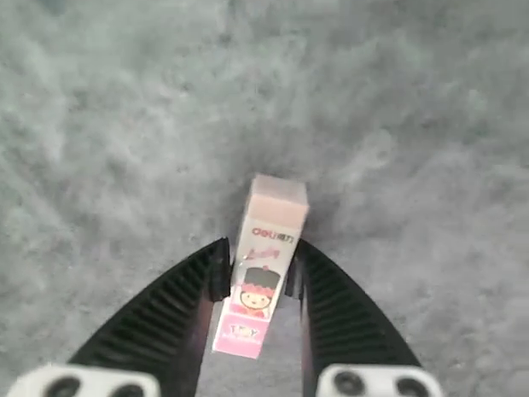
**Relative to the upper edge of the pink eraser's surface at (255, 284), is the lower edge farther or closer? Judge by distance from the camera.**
Farther

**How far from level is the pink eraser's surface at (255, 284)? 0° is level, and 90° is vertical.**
4°

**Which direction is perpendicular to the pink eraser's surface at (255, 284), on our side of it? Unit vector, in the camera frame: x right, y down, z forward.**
x=-0.07, y=0.49, z=-0.87

